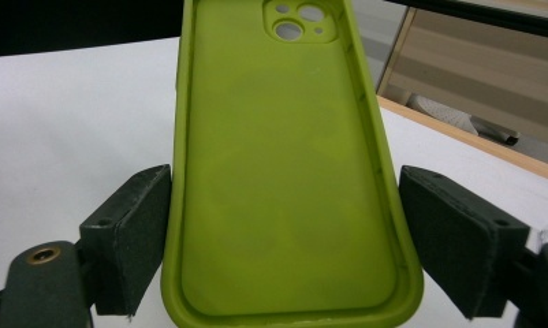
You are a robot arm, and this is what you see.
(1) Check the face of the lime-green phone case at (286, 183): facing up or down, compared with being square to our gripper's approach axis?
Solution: up
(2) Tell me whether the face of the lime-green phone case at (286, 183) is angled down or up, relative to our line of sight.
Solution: up
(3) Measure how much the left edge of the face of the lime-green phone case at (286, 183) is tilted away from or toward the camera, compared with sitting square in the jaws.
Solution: toward the camera by 3°
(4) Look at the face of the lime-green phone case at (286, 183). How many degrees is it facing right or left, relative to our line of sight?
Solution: right by 10°
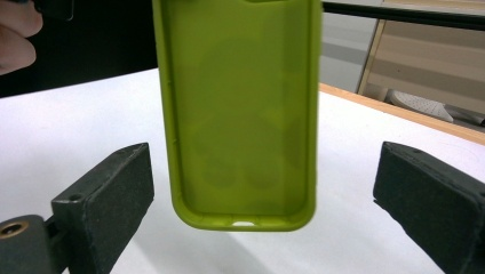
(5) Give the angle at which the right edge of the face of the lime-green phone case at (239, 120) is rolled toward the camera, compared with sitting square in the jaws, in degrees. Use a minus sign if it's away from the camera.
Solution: 7
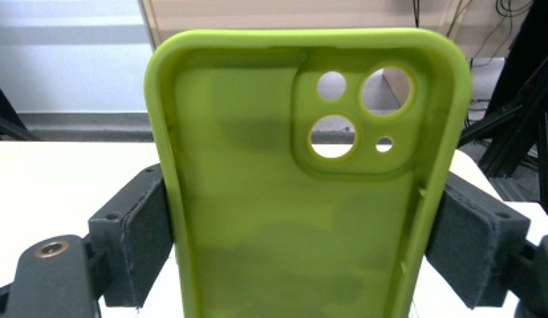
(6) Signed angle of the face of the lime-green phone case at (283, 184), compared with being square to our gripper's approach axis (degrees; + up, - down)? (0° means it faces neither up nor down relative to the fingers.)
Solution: -4
